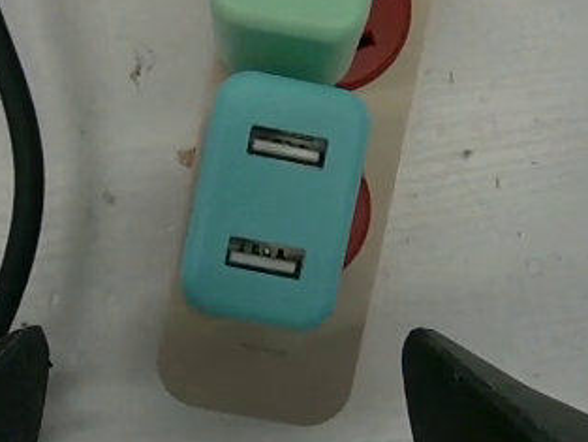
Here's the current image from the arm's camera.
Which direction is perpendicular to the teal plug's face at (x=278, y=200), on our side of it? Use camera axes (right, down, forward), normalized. (0.04, 0.02, -1.00)
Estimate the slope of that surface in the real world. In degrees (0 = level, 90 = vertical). 2 degrees.
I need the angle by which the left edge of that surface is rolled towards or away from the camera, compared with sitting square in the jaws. 3 degrees away.
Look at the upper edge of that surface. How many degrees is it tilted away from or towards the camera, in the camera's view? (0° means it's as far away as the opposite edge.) 0 degrees.
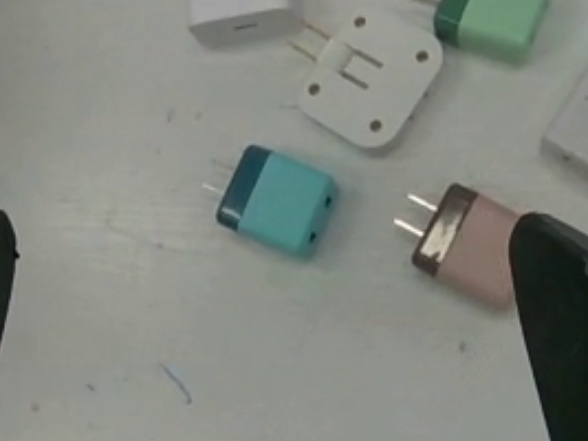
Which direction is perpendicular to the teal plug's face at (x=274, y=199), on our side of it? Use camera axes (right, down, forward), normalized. (-0.21, -0.18, -0.96)
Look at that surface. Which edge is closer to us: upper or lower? Lower.
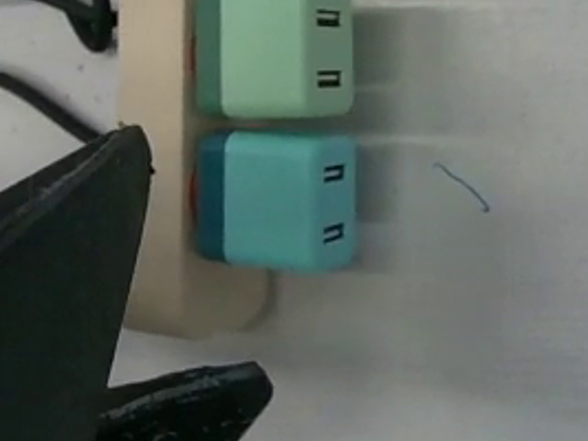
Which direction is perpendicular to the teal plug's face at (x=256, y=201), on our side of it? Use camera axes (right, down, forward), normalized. (-0.56, 0.12, -0.82)
